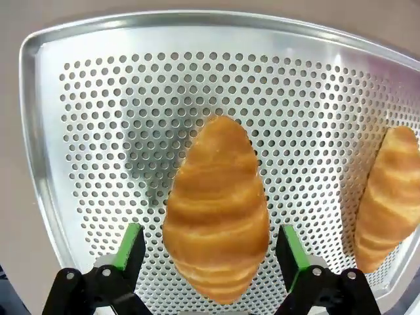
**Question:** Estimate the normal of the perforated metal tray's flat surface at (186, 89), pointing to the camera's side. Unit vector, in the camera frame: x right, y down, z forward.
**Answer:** x=0.09, y=0.30, z=-0.95

